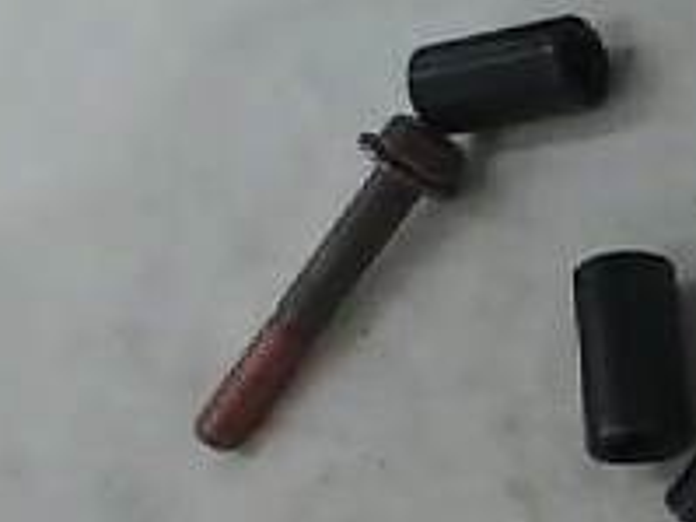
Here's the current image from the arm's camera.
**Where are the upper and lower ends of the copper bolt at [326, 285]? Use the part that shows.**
[434, 130] and [213, 446]

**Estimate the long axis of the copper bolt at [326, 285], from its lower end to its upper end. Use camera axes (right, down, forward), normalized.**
x=0.53, y=-0.82, z=-0.20

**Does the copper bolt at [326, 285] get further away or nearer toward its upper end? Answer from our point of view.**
nearer

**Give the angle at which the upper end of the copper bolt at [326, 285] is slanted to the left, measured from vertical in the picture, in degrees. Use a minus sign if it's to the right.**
-35

